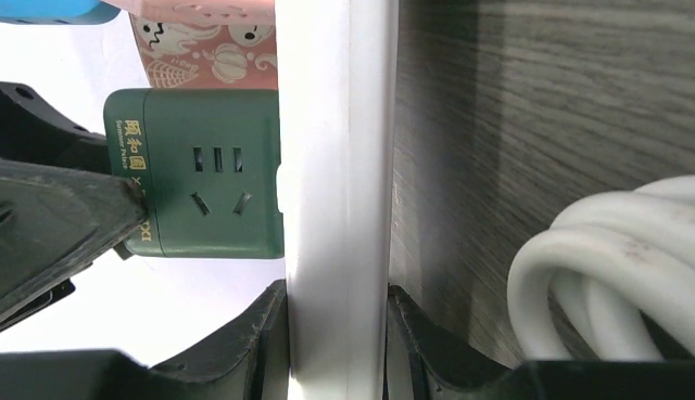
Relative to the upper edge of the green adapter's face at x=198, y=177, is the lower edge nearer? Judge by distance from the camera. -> no
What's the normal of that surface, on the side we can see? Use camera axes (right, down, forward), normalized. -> x=-0.06, y=0.19, z=-0.98
